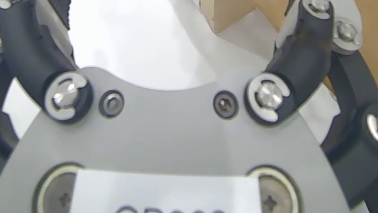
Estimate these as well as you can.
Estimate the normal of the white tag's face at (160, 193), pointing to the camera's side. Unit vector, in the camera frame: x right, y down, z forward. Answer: (0.01, -0.03, -1.00)
